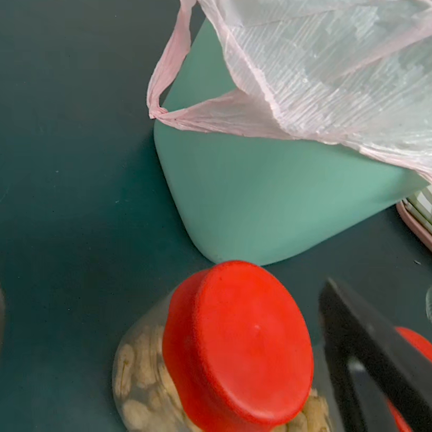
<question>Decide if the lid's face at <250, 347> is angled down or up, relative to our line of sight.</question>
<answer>Up</answer>
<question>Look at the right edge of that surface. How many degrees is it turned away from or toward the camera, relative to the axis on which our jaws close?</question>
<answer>Away by 21°</answer>
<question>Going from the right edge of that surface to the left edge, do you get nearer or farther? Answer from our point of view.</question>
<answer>Nearer</answer>
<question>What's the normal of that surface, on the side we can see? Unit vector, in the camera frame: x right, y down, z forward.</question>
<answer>x=0.46, y=-0.44, z=-0.77</answer>
